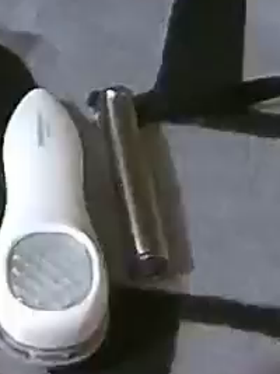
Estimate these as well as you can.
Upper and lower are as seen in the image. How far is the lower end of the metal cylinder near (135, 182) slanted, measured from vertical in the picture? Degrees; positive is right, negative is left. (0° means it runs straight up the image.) 13
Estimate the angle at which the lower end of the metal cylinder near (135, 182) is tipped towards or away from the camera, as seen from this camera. Towards by 41 degrees.
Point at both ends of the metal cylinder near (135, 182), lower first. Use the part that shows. (157, 277) and (112, 87)
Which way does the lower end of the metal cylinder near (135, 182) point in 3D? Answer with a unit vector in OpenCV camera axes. [0.18, 0.75, -0.64]
